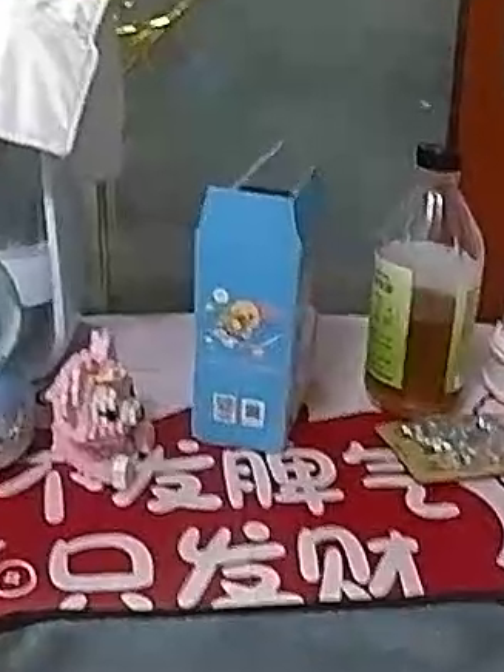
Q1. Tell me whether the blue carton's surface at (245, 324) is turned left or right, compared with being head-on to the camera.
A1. Left.

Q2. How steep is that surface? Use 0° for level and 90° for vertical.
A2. 90 deg.

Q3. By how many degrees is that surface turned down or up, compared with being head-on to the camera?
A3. Down by 23 deg.

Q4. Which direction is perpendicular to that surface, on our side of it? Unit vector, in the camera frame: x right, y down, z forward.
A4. (-0.25, 0.39, -0.88)

